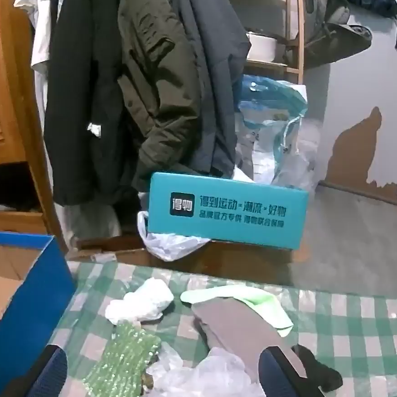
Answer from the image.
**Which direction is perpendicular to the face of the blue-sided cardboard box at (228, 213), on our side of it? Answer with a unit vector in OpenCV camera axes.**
[-0.06, 0.18, -0.98]

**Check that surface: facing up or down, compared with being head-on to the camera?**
Down

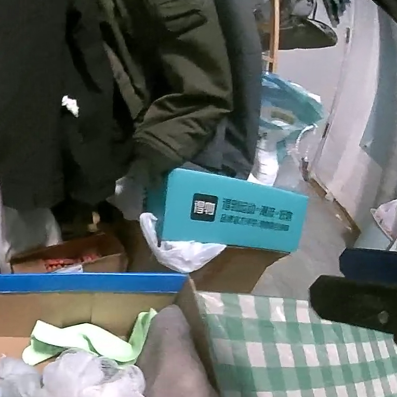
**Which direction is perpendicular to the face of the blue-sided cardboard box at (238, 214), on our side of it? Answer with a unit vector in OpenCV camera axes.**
[0.43, 0.27, -0.87]

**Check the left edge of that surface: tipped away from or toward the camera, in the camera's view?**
Toward the camera

